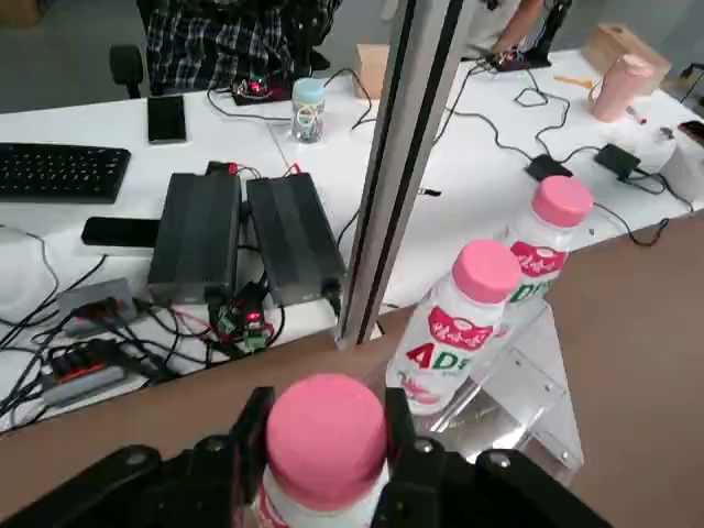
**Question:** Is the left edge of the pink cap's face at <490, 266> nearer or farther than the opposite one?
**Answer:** nearer

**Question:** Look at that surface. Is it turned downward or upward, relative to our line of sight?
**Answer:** up

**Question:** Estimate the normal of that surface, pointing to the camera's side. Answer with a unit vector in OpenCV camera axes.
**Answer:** [0.10, -0.55, -0.83]

